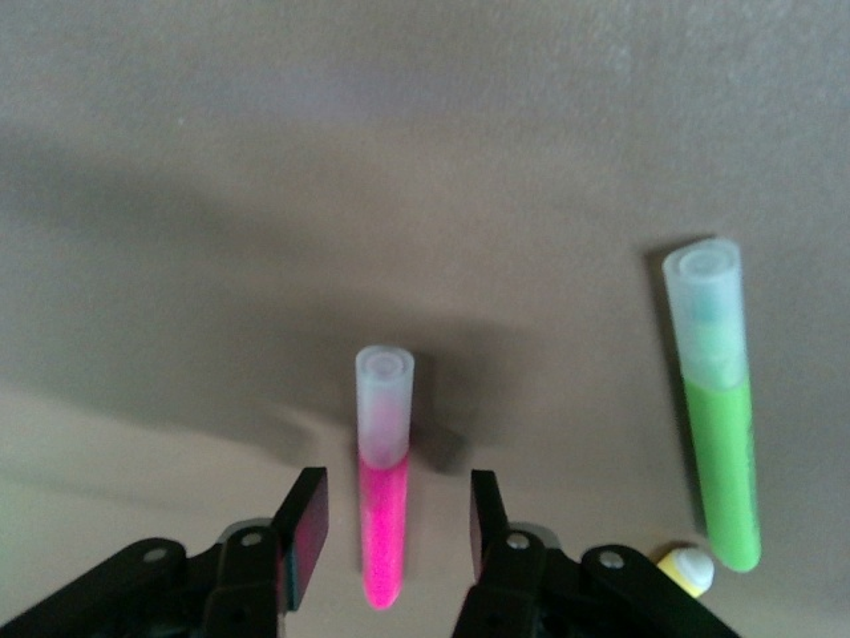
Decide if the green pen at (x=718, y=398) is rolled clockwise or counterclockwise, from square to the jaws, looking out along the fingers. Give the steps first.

Ends: lower (x=740, y=571); upper (x=698, y=241)
Axis, upper to lower (right, down, forward): (0.40, 0.76, 0.52)
Fingers: (0.01, -0.08, 1.00)
Result: Counterclockwise.

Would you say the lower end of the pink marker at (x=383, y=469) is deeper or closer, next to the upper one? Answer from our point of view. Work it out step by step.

Ends: lower (x=383, y=609); upper (x=384, y=346)
Axis, upper to lower (right, down, forward): (-0.05, 0.81, 0.58)
Result: Deeper.

